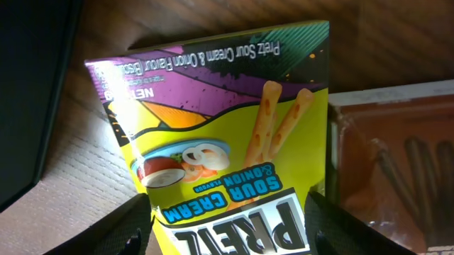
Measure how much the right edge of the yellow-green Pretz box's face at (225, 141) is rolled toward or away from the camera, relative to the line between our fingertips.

3° toward the camera

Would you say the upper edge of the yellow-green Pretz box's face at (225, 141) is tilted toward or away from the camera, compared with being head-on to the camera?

Toward the camera

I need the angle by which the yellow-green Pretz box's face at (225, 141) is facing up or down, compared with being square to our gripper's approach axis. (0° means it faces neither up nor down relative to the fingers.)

0°

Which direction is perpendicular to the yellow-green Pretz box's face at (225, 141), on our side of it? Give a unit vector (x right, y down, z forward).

(-0.06, 0.42, -0.91)

